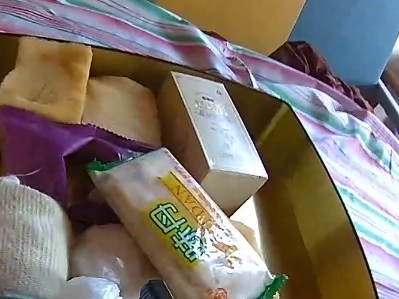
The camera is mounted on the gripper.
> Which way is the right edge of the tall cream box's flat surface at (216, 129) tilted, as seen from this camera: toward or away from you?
Away.
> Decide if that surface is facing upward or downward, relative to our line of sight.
Up.
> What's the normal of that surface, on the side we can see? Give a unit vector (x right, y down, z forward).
x=0.49, y=-0.64, z=-0.59
